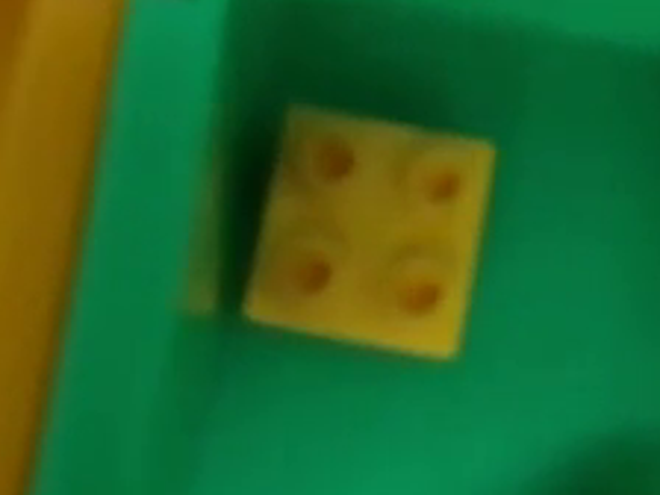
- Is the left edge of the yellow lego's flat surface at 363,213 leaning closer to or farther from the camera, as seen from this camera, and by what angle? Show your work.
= Normal (right, down, forward): x=0.00, y=0.01, z=-1.00
Result: 2° closer
